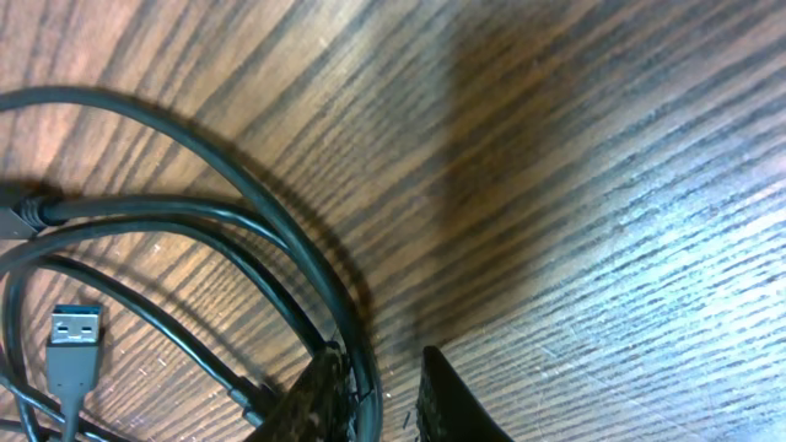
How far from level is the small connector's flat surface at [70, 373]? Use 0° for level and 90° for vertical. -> 34°
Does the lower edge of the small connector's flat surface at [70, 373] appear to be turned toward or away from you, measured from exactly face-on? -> away from me
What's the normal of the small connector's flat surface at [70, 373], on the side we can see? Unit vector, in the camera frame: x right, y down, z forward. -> x=0.30, y=0.57, z=-0.77
